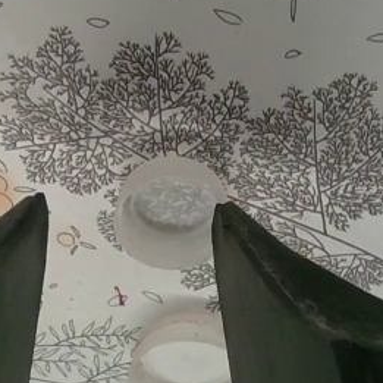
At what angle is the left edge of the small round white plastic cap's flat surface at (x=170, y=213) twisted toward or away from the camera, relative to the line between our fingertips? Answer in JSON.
{"direction": "away", "degrees": 5}
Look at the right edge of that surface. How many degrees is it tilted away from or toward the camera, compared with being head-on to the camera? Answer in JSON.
{"direction": "toward", "degrees": 3}
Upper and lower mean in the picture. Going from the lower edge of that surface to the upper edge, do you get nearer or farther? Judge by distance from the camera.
nearer
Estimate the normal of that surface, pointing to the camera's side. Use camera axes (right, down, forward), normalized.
(-0.01, 0.55, -0.84)
